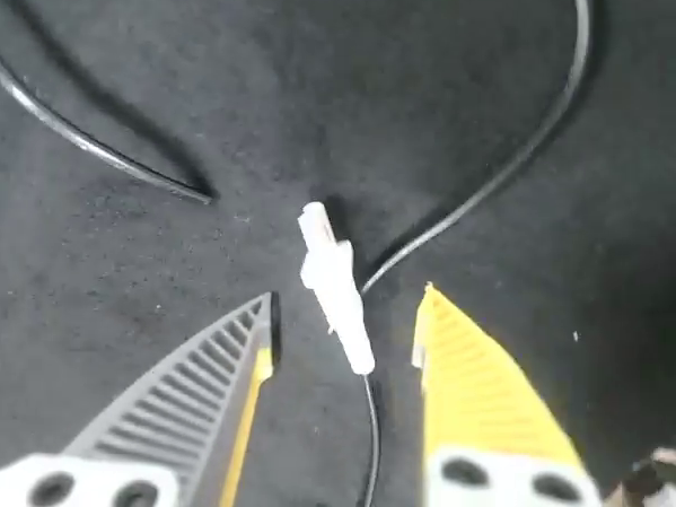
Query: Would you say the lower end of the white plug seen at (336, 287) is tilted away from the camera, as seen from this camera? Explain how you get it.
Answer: Ends: lower (365, 374); upper (309, 203)
Axis, upper to lower (right, down, forward): [0.30, 0.94, 0.18]
Result: Yes.
